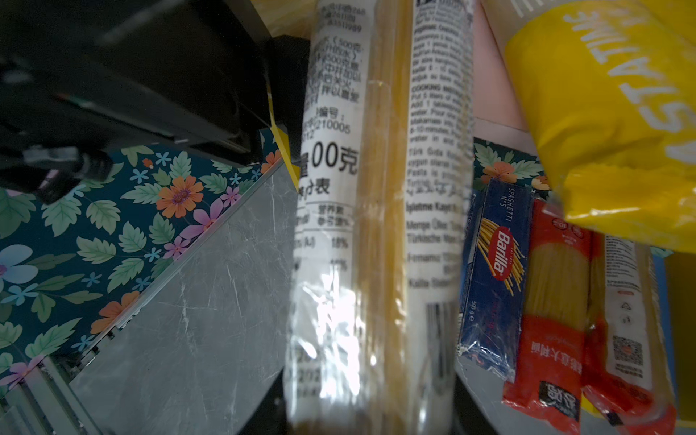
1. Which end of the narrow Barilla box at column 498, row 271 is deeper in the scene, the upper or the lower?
the upper end
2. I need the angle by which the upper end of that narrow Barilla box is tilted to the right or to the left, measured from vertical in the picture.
7° to the right
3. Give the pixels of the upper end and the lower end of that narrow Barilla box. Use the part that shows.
column 509, row 179 and column 486, row 372
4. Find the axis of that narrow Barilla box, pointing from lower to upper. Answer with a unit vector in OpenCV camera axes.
(0.43, -0.76, 0.49)
